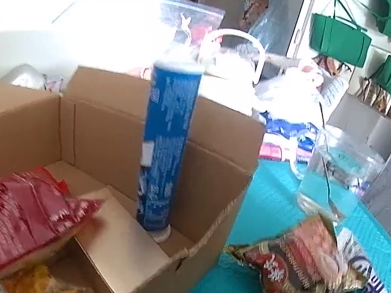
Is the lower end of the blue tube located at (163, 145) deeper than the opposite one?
yes
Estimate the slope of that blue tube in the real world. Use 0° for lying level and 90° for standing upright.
86°
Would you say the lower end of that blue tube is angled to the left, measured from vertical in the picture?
yes
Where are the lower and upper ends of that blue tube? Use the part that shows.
(152, 233) and (178, 58)
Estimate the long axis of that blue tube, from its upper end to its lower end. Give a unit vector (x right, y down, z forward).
(-0.19, 0.87, 0.46)
